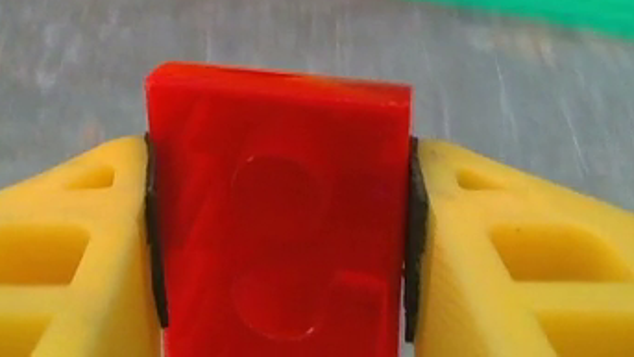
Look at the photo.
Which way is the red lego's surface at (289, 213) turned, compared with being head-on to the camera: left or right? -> left
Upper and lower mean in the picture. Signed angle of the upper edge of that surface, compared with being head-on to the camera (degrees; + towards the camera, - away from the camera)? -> 31
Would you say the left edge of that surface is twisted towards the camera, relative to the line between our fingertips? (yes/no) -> no
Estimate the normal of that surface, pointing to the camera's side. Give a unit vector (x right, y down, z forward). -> x=-0.11, y=0.47, z=-0.88
